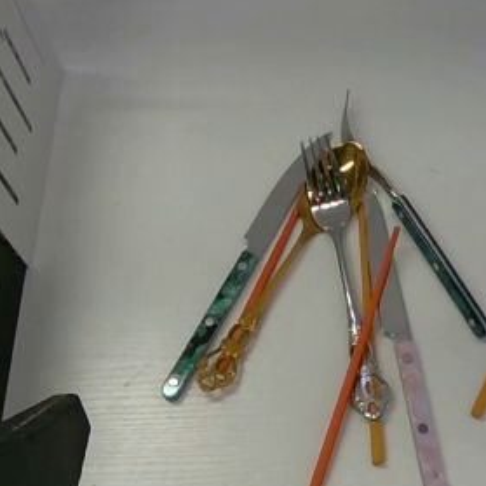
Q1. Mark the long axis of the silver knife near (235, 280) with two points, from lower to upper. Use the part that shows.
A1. (168, 400) and (303, 159)

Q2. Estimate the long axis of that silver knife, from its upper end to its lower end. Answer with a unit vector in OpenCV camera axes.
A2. (-0.45, 0.78, -0.44)

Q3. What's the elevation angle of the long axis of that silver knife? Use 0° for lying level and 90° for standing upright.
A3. 2°

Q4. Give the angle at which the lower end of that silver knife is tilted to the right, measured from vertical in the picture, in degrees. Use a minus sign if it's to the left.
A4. -29

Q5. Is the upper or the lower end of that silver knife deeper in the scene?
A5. upper

